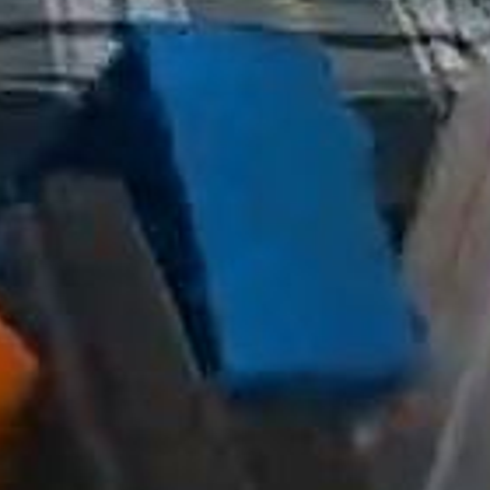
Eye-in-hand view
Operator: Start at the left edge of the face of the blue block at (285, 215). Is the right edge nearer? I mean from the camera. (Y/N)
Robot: N
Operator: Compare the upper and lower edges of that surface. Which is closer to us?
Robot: The lower edge.
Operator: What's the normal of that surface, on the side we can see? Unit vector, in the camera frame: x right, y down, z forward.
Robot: (0.51, -0.47, -0.72)
